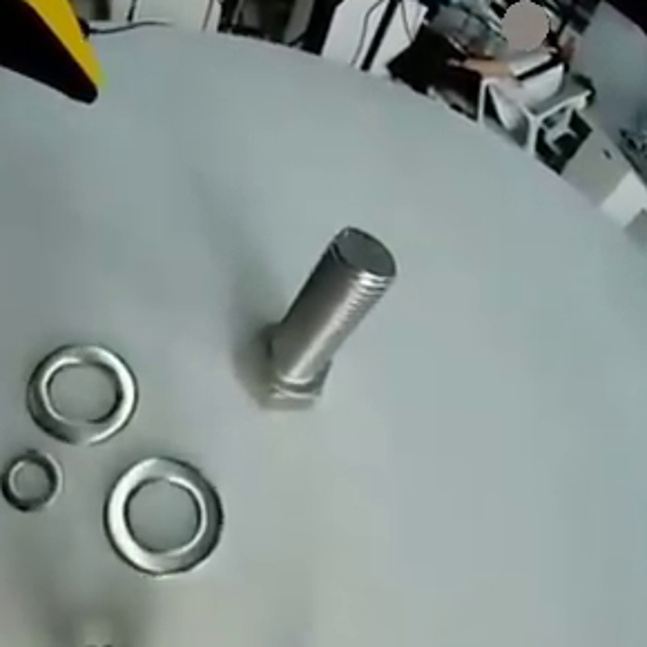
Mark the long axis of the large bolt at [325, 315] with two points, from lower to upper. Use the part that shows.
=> [273, 392] and [373, 238]
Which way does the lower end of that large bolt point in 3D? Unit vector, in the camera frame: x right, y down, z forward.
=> x=-0.42, y=0.60, z=0.68
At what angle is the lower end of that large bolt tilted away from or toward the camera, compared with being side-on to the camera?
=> away by 44 deg
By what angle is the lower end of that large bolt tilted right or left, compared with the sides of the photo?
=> left by 33 deg
